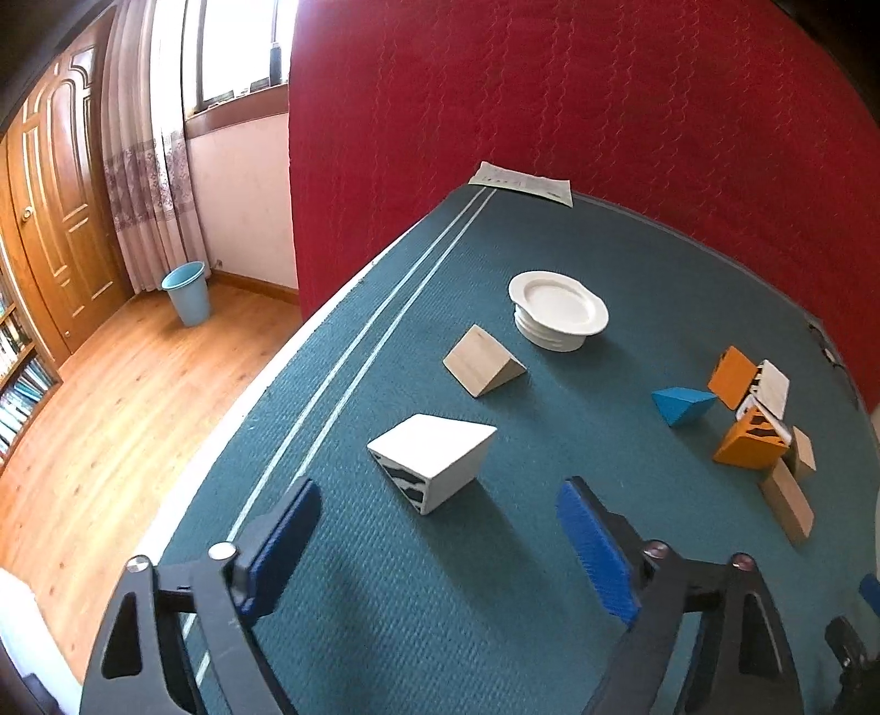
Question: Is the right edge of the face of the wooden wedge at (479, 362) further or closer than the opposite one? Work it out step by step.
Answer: Normal (right, down, forward): x=-0.53, y=-0.23, z=-0.82
Result: closer

